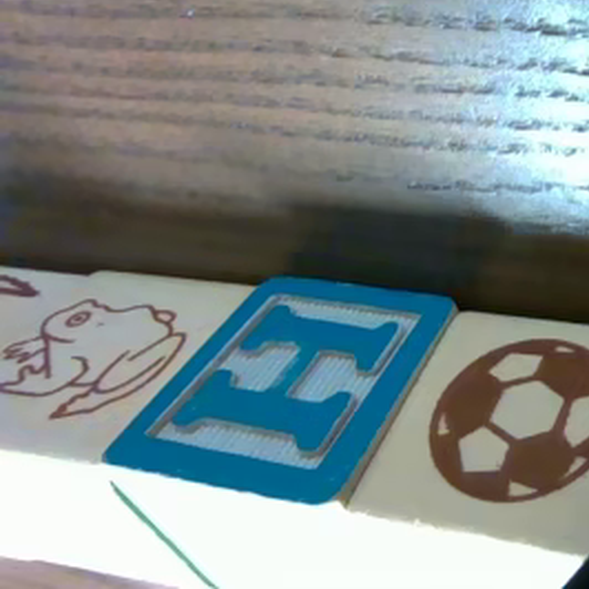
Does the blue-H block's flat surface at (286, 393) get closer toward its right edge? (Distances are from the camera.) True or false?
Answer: True.
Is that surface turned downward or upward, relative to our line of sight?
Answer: Up.
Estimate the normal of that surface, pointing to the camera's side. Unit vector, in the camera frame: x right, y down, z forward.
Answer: (-0.43, -0.61, -0.66)
